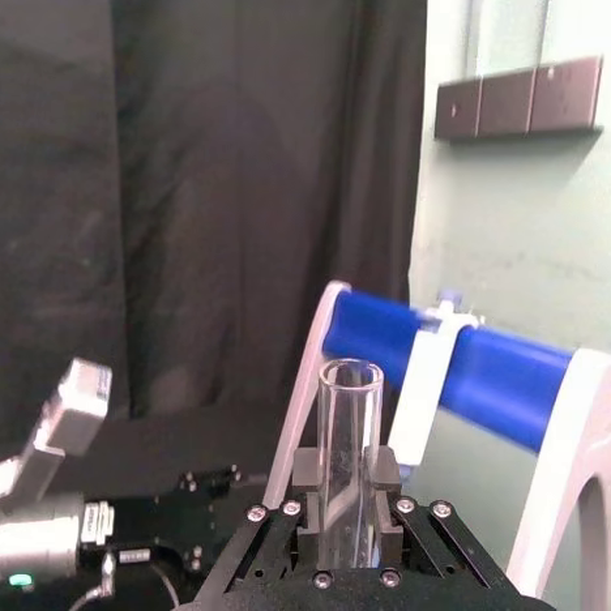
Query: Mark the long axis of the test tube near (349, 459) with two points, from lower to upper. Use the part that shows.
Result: (347, 570) and (351, 359)
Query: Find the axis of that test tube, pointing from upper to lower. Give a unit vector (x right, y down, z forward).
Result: (0.00, 0.97, 0.22)
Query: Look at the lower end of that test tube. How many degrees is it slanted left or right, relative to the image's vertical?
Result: left by 1°
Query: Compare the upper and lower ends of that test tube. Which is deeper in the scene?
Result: lower
